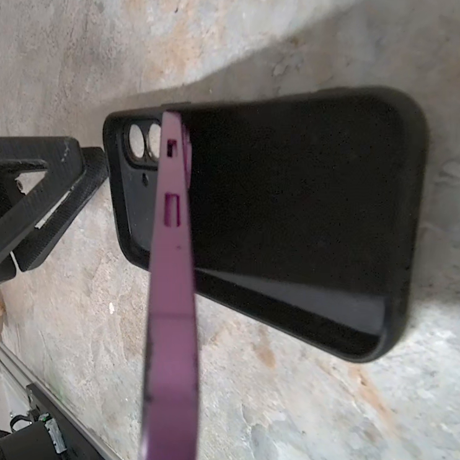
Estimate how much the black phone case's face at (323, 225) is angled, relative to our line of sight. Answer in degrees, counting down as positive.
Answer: 14
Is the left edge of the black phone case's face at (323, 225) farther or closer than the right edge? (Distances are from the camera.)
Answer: farther
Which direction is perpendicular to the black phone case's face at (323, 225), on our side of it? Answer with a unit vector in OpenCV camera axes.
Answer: x=-0.71, y=0.21, z=-0.67
